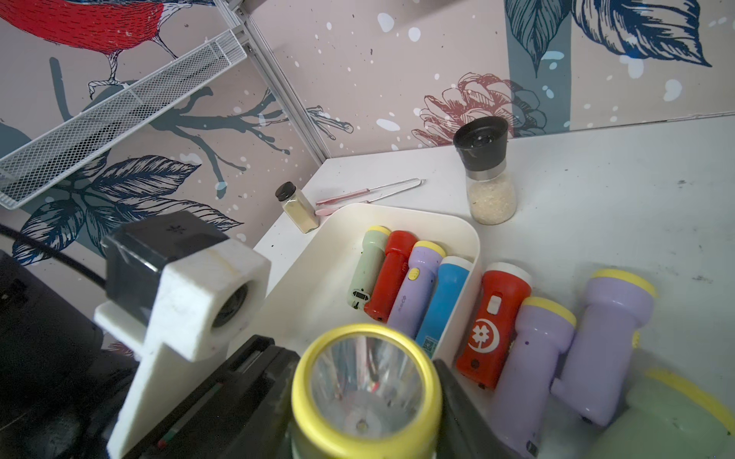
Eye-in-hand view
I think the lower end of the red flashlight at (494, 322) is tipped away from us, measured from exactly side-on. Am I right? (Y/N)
N
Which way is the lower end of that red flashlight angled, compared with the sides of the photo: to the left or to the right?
Left.
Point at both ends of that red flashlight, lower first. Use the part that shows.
(475, 384) and (512, 264)
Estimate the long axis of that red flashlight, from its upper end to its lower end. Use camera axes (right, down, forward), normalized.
x=-0.47, y=0.82, z=-0.33
